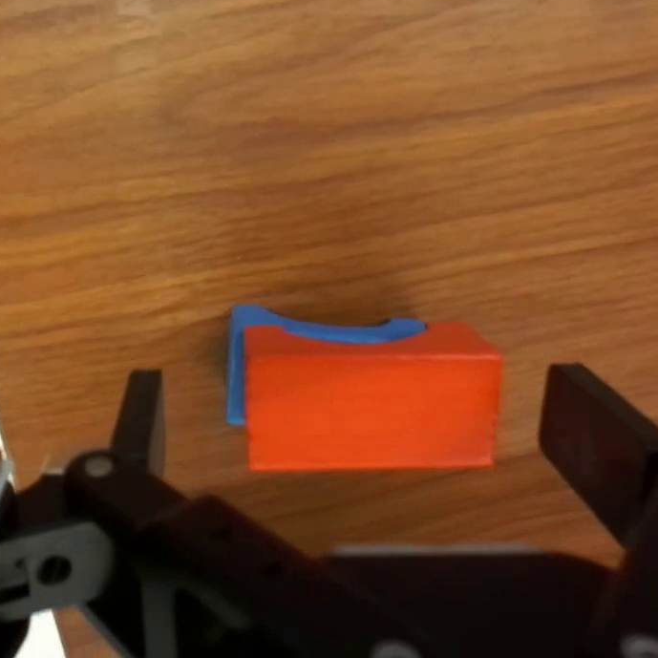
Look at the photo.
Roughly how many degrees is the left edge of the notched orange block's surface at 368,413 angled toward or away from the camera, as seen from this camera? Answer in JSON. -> {"direction": "toward", "degrees": 6}
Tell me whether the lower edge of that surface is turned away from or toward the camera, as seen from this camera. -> away
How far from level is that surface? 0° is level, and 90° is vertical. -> 7°
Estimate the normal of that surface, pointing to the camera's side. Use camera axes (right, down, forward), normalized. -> [0.05, 0.19, -0.98]
